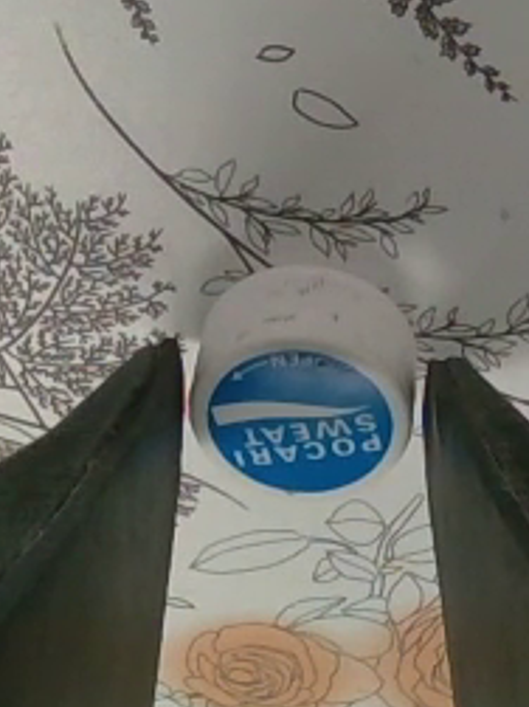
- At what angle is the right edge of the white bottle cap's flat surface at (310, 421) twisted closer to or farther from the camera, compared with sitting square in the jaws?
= Closer by 3°
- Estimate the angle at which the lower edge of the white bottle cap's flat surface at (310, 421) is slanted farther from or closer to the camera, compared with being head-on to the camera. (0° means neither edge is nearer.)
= Farther by 39°
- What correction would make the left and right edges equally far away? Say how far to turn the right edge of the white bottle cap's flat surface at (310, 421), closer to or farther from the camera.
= Turn it farther from the camera by 4°
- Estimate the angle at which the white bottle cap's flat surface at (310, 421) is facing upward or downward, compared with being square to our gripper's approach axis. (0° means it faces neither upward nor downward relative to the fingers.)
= Up by 20°
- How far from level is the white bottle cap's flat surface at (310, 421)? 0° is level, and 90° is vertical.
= 3°
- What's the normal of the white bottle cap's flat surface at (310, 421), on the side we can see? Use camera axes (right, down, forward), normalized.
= x=-0.10, y=0.58, z=-0.81
